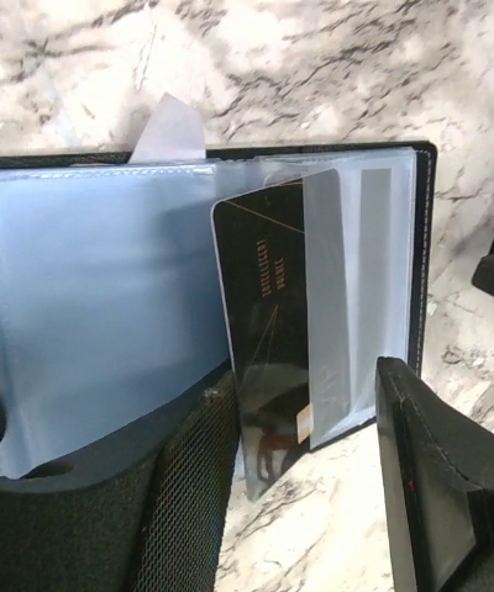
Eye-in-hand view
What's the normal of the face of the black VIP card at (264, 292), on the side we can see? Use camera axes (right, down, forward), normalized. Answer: (0.73, 0.18, -0.66)
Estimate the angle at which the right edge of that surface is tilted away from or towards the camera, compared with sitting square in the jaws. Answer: away from the camera by 55 degrees
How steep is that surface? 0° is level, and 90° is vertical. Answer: 22 degrees
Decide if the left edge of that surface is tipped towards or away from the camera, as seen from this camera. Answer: towards the camera
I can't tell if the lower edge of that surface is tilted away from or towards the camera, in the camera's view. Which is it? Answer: away from the camera
